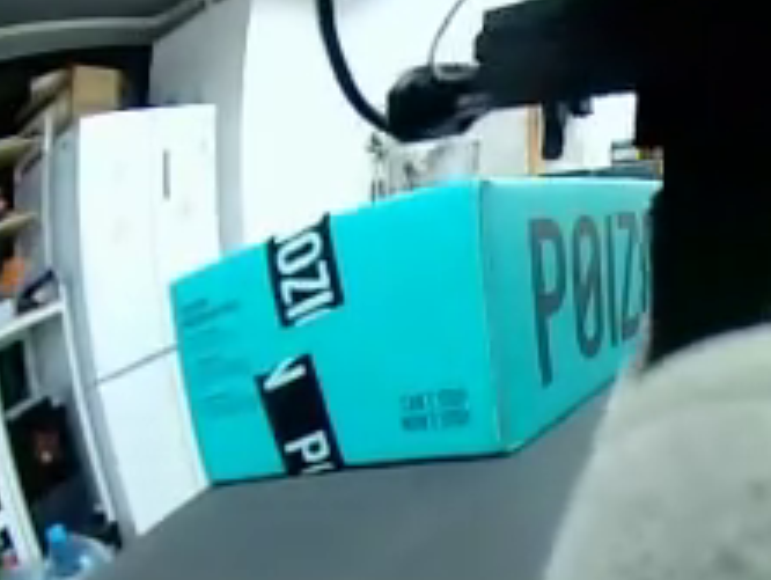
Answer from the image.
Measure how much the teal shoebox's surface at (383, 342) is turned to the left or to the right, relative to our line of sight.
36 degrees to the left

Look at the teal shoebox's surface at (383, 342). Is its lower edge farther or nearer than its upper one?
farther

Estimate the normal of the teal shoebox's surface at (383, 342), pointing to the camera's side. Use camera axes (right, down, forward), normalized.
[-0.58, 0.15, -0.80]

